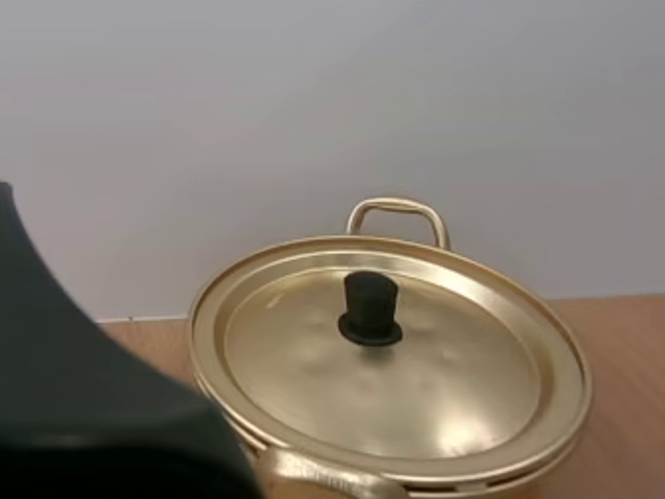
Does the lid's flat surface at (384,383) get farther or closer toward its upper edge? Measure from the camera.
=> farther
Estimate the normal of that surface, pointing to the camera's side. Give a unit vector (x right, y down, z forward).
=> x=0.02, y=-0.86, z=-0.51
